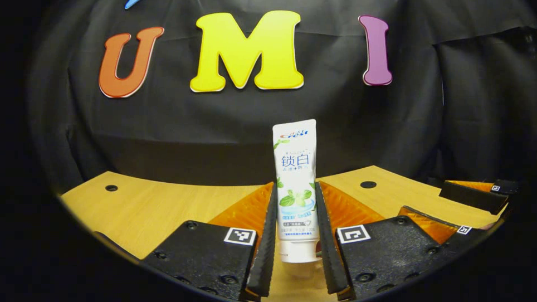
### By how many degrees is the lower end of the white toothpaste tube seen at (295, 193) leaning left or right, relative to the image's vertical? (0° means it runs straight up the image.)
right by 2°

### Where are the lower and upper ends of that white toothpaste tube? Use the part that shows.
(298, 263) and (293, 120)

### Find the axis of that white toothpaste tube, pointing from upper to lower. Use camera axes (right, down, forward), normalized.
(-0.04, 0.96, -0.28)

